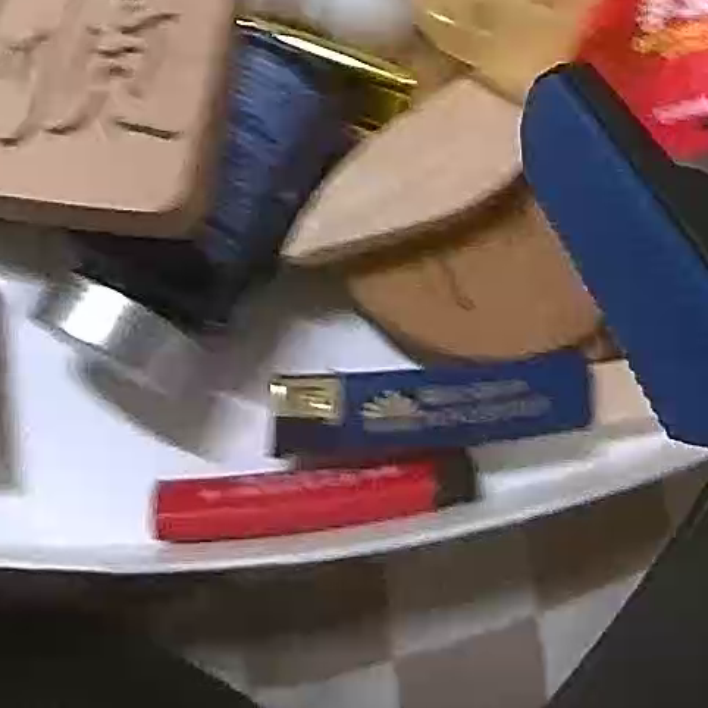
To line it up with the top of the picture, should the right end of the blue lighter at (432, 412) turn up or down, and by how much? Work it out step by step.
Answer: Ends: right (594, 388); left (269, 422)
Result: turn it 6° down
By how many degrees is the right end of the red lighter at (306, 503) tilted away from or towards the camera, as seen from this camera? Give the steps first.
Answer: Ends: right (462, 480); left (148, 513)
Axis, left to right (right, down, forward): (0.99, -0.11, 0.09)
Result: 1° away from the camera
